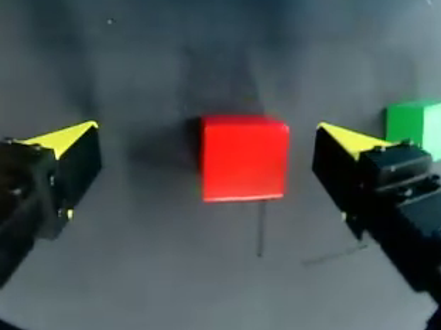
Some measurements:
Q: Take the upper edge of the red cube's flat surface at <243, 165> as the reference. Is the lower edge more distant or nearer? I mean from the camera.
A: more distant
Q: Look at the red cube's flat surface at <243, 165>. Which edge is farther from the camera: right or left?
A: the right edge
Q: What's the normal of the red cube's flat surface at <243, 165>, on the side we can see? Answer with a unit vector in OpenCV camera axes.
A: x=0.13, y=0.27, z=-0.95
